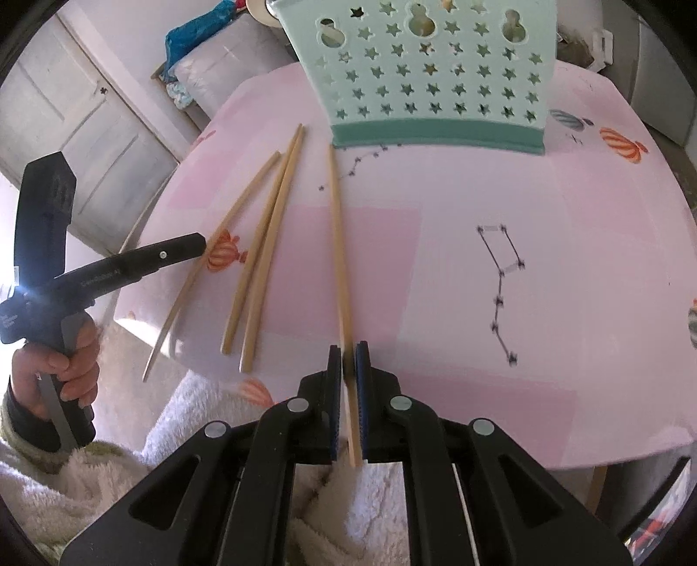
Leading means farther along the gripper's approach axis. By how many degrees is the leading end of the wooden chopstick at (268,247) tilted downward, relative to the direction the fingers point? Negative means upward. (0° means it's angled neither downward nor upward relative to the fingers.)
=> -52
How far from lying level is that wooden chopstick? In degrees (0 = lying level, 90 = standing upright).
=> 1 degree
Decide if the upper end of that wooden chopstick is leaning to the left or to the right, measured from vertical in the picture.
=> Right
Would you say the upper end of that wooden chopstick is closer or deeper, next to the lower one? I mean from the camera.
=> Deeper
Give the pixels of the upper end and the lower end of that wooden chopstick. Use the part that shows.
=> (305,125) and (244,373)
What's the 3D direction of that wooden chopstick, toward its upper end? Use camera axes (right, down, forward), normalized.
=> x=0.07, y=-0.91, z=0.41
